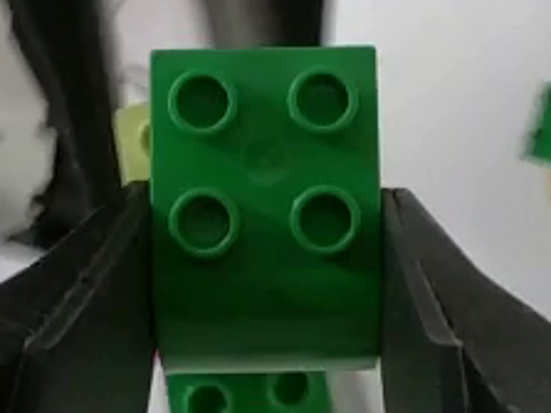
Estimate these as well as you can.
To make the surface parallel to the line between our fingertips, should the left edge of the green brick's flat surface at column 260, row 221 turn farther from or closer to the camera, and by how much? turn it closer to the camera by 1 deg
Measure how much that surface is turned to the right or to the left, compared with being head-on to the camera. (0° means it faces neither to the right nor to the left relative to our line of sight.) left by 4 deg
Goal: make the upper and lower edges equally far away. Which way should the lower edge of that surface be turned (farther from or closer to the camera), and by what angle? turn it closer to the camera by 6 deg
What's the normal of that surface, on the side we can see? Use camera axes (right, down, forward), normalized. [-0.06, 0.09, -0.99]
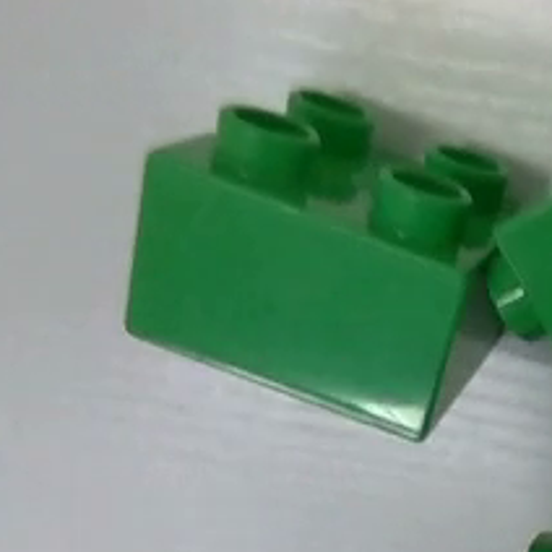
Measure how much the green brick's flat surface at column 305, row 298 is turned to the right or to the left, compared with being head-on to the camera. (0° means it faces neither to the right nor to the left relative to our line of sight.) left by 24 deg
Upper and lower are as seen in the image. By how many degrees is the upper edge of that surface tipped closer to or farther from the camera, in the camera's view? closer by 14 deg
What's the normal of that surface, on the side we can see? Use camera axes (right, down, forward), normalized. [-0.42, 0.20, -0.89]
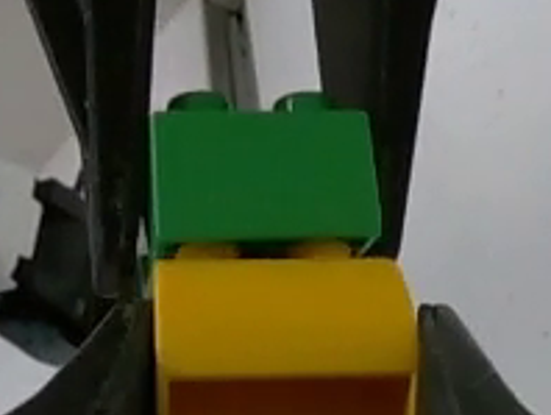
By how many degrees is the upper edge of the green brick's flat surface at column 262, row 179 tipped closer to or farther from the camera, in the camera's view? farther by 20 deg
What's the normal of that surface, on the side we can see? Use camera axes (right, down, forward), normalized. [0.21, -0.31, -0.93]
